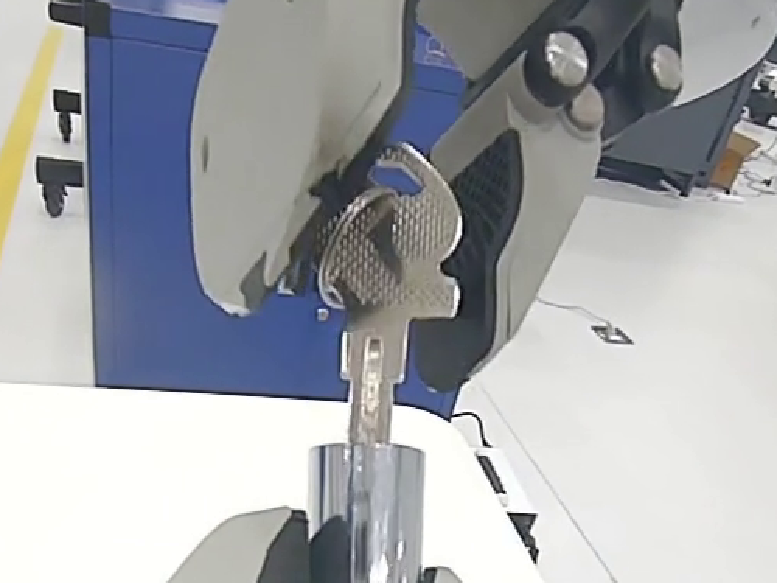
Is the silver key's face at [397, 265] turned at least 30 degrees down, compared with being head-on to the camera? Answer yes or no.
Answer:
No
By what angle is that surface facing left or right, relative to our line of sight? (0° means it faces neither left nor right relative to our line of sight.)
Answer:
Right by 16 degrees
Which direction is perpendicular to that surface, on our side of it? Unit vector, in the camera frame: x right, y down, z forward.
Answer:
(0.25, 0.26, -0.93)
